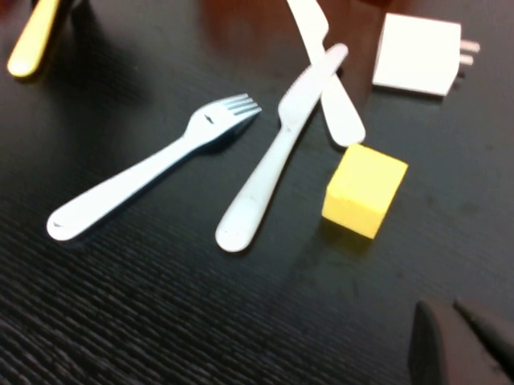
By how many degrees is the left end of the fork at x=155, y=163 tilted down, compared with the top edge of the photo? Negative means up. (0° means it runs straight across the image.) 35
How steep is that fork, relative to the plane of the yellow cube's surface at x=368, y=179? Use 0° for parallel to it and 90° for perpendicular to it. 1 degree.
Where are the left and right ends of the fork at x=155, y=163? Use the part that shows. x=51, y=237 and x=251, y=94
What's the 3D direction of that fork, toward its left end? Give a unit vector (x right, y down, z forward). [-0.76, 0.60, -0.24]
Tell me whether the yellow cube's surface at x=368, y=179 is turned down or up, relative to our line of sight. Up.
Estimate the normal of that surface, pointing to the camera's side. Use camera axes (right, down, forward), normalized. [-0.03, -0.43, -0.90]
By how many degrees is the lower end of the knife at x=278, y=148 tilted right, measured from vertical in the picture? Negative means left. -26
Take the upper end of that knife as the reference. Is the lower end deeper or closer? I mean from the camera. Closer.
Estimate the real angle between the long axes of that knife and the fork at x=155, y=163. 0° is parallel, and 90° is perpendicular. 27 degrees.
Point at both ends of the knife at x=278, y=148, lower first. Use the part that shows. x=227, y=251 and x=332, y=38
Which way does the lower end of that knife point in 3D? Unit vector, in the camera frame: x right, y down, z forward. [-0.40, 0.81, -0.43]
